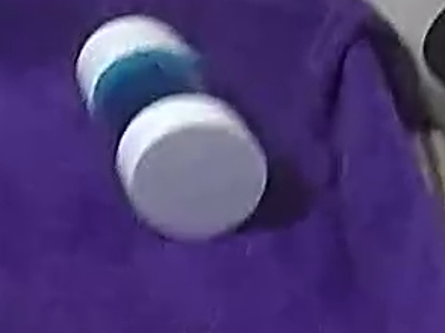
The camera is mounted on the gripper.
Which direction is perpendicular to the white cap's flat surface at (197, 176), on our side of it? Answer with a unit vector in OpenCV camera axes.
[0.22, 0.42, -0.88]

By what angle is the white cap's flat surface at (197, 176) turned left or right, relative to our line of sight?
right by 13°

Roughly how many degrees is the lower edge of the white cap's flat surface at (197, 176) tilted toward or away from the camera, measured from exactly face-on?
away from the camera by 26°

